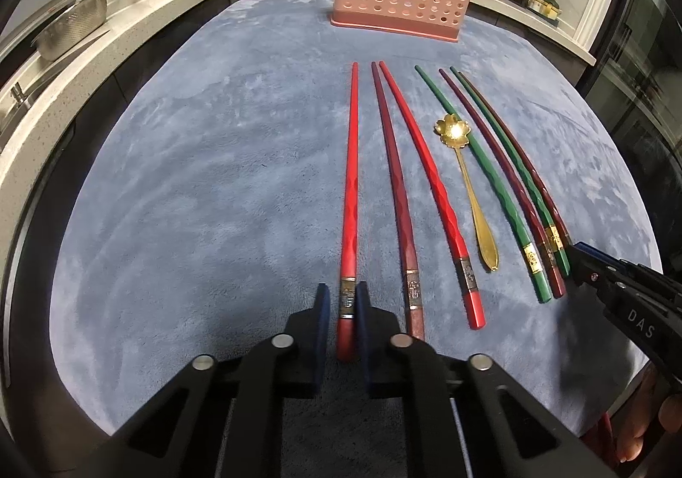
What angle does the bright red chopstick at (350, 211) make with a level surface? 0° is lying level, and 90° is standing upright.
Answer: 0°.
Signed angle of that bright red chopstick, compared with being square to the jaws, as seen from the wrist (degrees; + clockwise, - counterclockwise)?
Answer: 4
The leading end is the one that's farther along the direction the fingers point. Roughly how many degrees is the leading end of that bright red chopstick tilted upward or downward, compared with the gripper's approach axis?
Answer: 48° up.
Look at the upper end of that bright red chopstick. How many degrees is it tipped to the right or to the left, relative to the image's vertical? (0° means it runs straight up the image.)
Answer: 2° right.
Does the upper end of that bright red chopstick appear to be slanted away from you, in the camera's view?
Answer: Yep.
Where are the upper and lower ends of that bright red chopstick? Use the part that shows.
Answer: (355, 62) and (344, 361)
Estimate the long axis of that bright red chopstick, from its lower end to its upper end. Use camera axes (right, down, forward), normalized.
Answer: [0.05, -0.91, 0.40]
